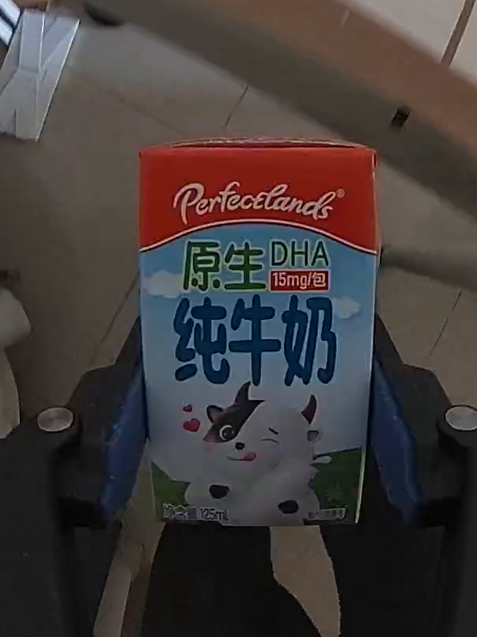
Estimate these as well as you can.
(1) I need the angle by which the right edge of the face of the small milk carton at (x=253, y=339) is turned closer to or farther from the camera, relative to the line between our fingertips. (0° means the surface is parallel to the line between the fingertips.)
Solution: 0°
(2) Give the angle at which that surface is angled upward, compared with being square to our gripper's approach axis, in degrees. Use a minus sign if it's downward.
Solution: 16
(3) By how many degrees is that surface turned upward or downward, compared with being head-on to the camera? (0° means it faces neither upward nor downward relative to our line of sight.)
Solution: Down by 15°
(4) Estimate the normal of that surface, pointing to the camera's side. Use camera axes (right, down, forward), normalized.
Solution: x=-0.03, y=0.22, z=-0.97
